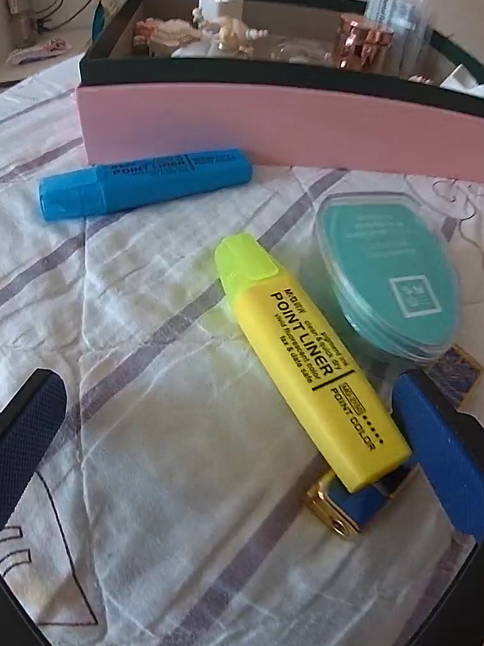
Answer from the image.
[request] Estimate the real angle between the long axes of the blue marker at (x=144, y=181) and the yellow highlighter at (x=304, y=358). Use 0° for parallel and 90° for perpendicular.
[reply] 89 degrees
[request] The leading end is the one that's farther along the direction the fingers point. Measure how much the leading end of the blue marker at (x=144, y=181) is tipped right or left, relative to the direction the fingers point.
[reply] 68 degrees right
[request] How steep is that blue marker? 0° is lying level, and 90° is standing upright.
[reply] 2 degrees
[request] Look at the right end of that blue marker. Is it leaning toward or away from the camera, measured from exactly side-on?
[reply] away
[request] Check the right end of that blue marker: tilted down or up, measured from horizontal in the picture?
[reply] up
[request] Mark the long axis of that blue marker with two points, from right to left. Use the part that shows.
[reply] (x=251, y=164) and (x=39, y=203)
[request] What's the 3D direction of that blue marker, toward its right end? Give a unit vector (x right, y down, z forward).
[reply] x=0.90, y=-0.27, z=0.34
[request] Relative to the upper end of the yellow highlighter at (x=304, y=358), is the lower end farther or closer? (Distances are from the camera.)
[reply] closer
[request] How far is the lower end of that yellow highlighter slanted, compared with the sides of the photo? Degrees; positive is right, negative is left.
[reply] 31
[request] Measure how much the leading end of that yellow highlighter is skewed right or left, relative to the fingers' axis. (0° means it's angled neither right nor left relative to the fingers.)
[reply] 26 degrees left
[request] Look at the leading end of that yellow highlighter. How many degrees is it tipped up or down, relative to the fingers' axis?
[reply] 31 degrees up
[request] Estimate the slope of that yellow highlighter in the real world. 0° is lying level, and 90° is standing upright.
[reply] 4 degrees
